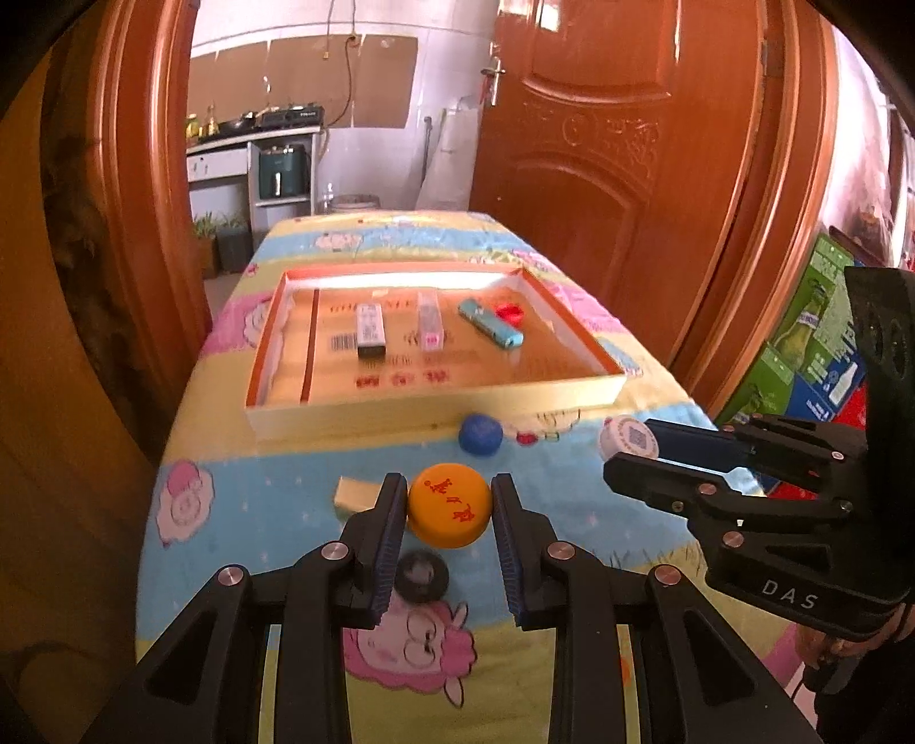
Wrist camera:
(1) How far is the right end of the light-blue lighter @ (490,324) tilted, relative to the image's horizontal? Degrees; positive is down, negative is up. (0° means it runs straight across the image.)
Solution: 37
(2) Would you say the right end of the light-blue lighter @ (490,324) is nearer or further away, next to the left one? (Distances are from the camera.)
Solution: Nearer
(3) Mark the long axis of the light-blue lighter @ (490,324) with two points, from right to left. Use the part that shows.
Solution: (520,347) and (460,302)
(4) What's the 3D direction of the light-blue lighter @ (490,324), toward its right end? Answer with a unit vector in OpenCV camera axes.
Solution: [0.59, 0.56, -0.59]
